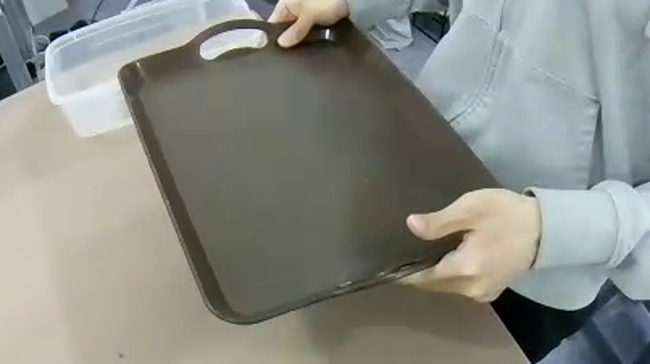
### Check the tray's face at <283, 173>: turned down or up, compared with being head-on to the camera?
Up.

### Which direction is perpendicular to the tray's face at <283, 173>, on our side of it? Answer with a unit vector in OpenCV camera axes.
(0.05, -0.70, -0.71)

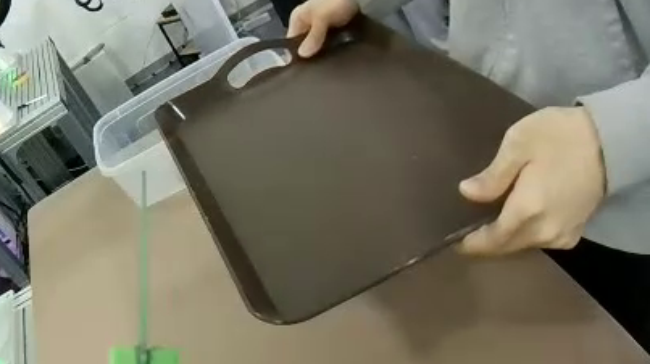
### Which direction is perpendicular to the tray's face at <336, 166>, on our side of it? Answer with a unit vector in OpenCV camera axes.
(-0.28, -0.75, -0.60)

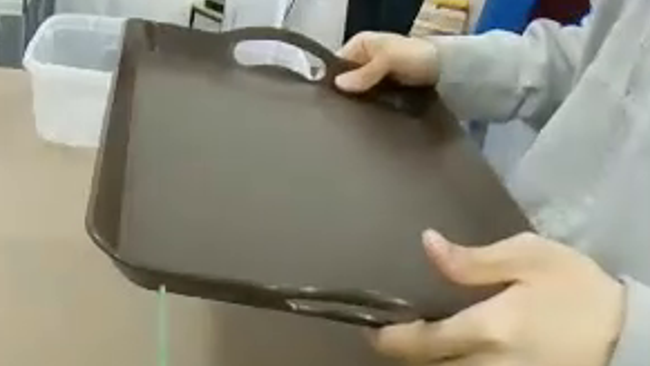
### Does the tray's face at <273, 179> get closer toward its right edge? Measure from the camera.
Nope.

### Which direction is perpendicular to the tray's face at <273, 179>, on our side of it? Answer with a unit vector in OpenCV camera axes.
(0.29, -0.86, -0.41)

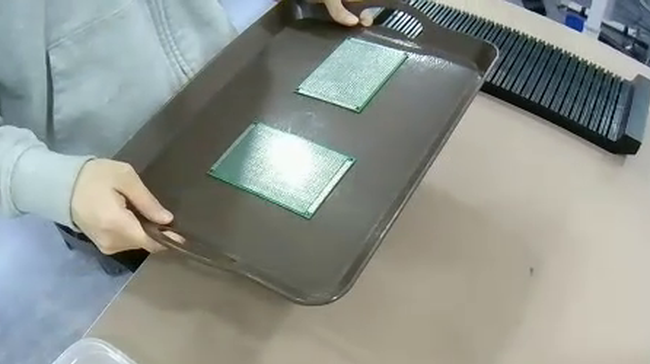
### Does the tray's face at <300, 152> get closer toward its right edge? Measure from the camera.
Yep.

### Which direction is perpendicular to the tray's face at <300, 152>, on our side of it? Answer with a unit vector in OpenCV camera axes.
(-0.13, -0.65, -0.75)

